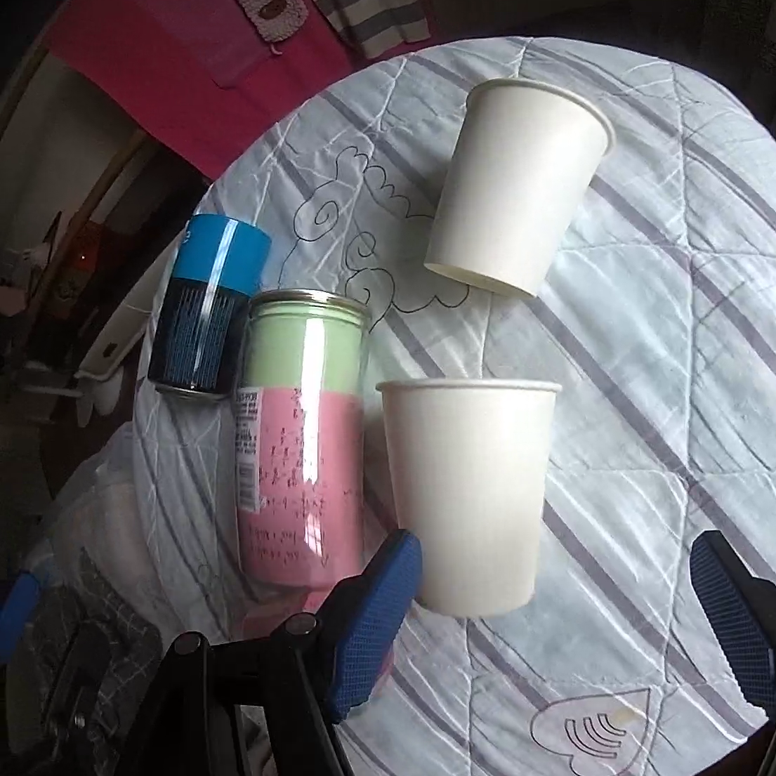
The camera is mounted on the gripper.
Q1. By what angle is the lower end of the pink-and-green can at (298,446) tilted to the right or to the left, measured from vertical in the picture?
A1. 0 degrees

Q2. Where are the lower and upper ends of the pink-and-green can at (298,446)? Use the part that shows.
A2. (309,602) and (308,290)

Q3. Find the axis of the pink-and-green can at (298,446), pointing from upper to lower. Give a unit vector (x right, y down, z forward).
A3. [-0.03, 0.99, -0.13]

